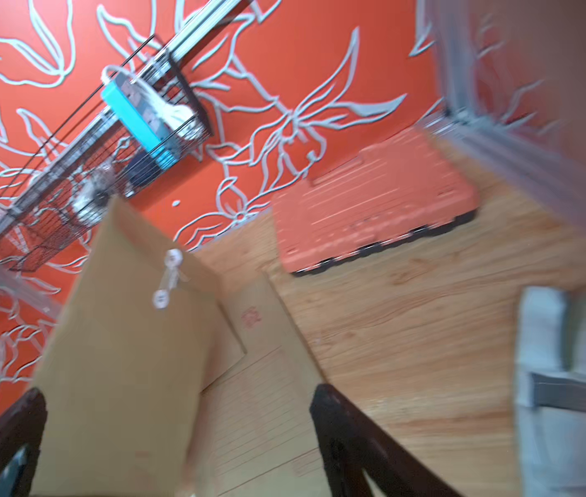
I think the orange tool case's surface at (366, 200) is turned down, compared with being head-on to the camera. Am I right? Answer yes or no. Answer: No
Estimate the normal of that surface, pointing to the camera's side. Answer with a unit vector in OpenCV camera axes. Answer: x=-0.38, y=-0.58, z=-0.72
